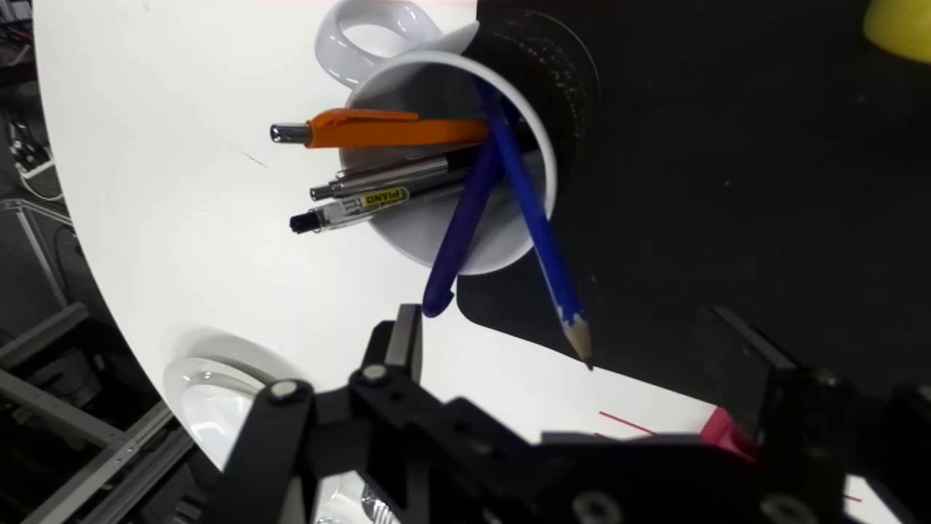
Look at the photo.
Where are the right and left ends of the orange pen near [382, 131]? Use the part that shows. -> [487, 131] and [270, 130]
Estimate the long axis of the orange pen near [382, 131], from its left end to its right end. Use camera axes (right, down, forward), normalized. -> [0.79, -0.15, 0.60]
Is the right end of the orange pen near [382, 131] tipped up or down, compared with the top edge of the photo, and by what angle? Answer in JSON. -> {"direction": "none", "degrees": 0}
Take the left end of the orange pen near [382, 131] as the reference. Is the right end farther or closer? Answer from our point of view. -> farther
